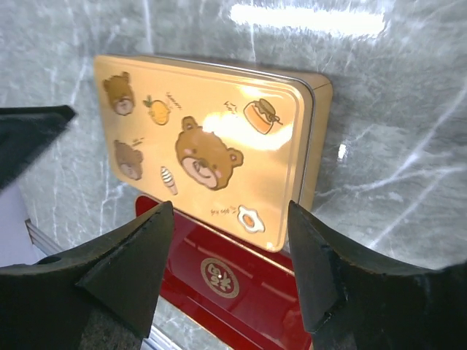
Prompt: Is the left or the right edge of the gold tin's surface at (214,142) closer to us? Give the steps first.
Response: Normal (right, down, forward): (-0.56, 0.36, -0.75)
Result: the right edge

